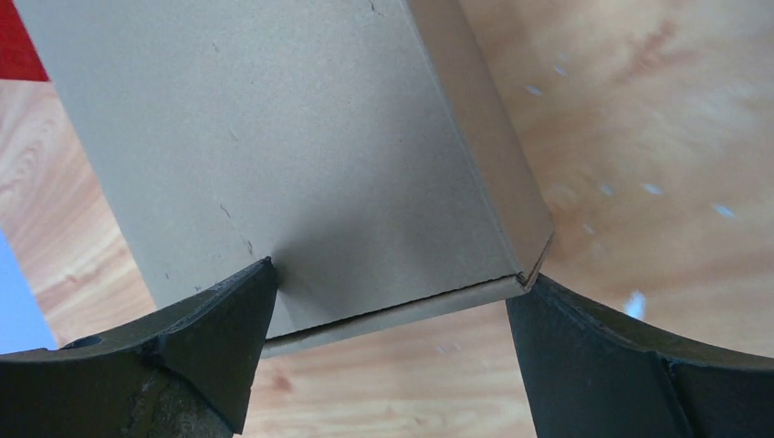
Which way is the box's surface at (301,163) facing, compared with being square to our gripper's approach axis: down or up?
Up.
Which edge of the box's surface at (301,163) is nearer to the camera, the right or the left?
The right edge.
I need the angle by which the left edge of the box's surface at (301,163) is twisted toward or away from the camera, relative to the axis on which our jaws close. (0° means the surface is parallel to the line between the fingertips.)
26° away from the camera.
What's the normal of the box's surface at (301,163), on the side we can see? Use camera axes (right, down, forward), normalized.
(-0.45, 0.18, -0.87)
